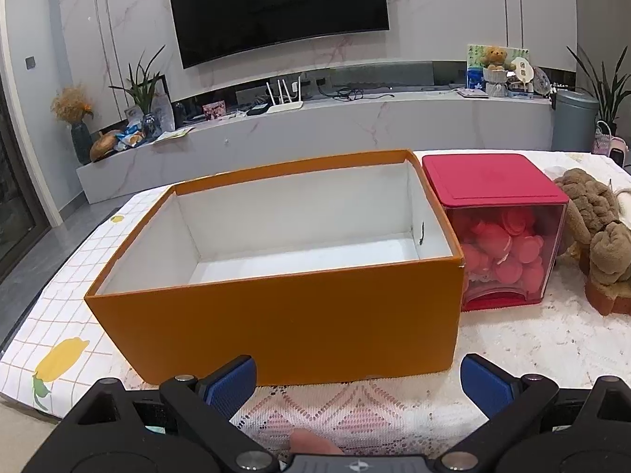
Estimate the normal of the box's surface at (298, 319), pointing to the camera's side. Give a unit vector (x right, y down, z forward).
(-0.07, 0.55, -0.83)

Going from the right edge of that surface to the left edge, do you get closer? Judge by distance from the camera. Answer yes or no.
No.

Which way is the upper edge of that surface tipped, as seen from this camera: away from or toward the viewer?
Toward.

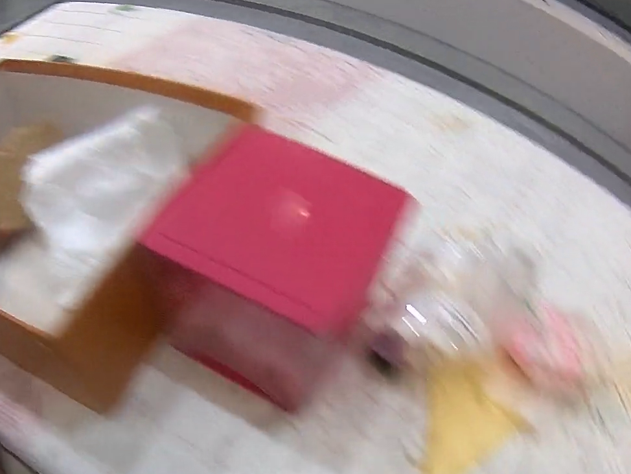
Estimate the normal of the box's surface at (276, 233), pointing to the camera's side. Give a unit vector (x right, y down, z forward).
(0.12, -0.63, -0.76)

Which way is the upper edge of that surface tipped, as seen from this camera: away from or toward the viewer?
Away.

